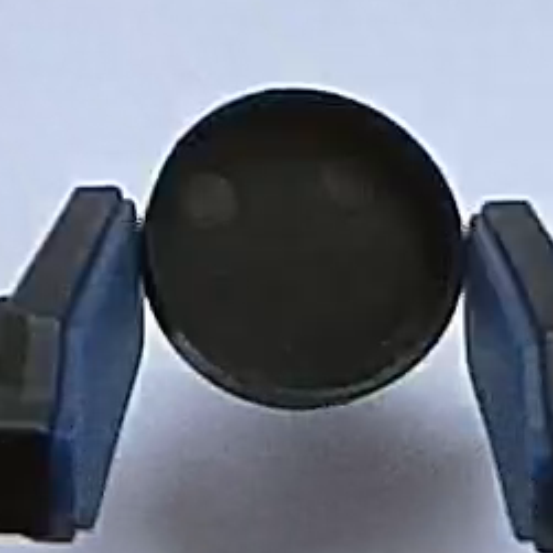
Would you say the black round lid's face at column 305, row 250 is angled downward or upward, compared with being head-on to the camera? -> up
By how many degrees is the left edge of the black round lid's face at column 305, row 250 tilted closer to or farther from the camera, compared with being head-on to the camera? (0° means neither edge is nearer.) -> 0 degrees
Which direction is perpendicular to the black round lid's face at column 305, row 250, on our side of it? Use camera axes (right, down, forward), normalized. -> (-0.02, -0.16, -0.99)
